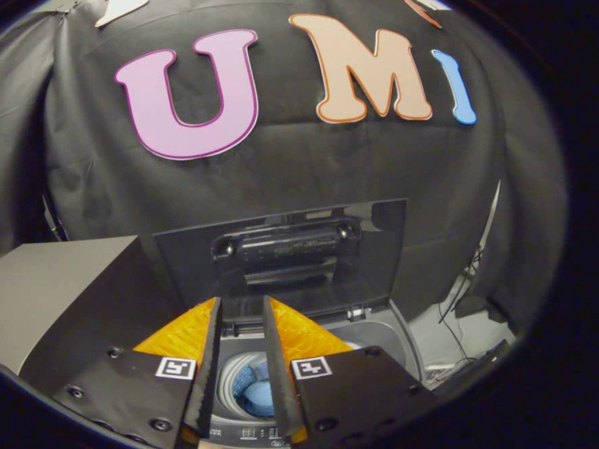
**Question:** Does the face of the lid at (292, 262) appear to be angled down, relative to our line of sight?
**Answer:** yes

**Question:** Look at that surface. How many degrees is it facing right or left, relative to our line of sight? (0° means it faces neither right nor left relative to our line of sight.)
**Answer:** 9 degrees right

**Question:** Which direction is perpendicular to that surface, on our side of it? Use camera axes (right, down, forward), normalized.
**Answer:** [0.17, 0.40, -0.90]

